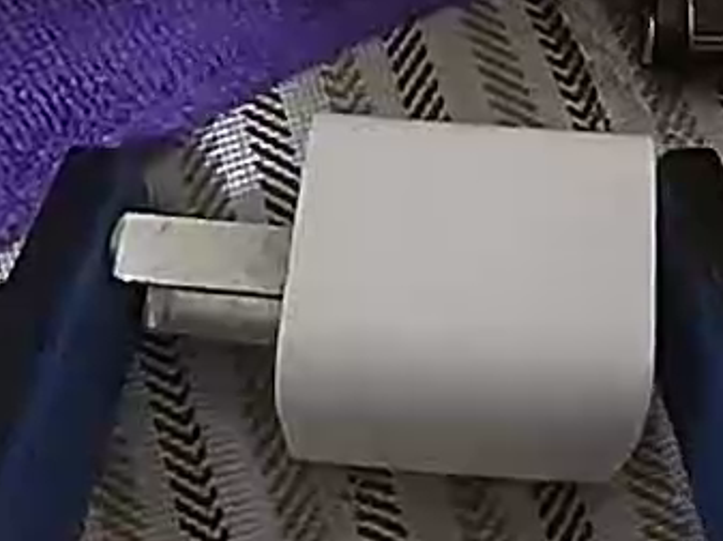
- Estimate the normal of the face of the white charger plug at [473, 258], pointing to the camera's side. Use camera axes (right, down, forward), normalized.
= [-0.03, -0.27, -0.96]
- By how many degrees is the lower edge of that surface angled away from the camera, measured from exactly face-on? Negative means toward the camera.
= -16
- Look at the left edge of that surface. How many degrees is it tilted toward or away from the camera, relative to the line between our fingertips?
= Away by 1 deg
